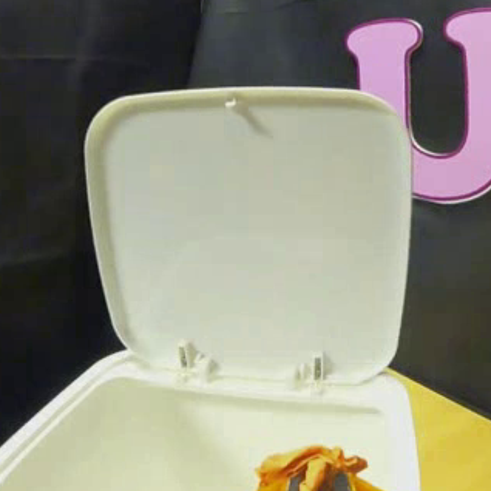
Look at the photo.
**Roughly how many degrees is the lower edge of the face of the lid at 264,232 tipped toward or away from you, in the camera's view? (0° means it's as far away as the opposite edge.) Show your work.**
Normal (right, down, forward): (-0.27, 0.29, -0.92)
Result: 16° away

